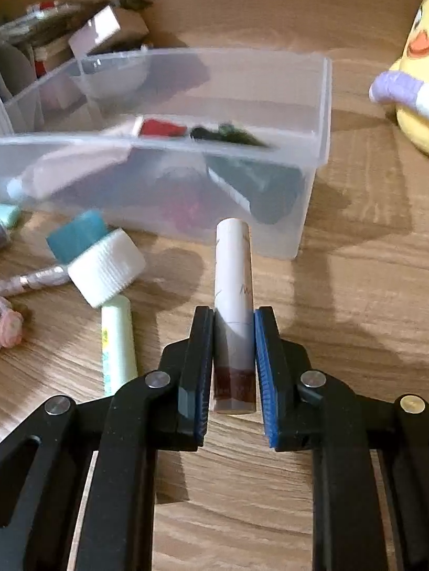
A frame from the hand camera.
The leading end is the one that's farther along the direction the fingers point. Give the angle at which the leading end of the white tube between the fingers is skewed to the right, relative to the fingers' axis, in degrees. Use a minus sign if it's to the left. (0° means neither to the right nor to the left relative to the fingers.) 0
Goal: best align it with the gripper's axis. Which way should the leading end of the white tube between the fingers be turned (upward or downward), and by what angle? Turn it down by 32°.
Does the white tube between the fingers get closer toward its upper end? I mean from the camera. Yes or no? No.
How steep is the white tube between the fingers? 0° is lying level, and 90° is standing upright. 2°.
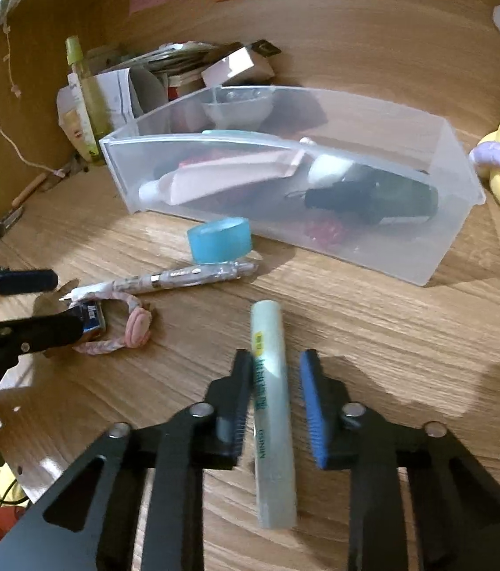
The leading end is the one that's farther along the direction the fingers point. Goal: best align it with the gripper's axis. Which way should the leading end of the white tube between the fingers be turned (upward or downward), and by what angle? Turn it down by 39°.
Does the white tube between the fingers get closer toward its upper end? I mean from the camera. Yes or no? No.
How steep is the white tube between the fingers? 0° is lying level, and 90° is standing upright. 0°.
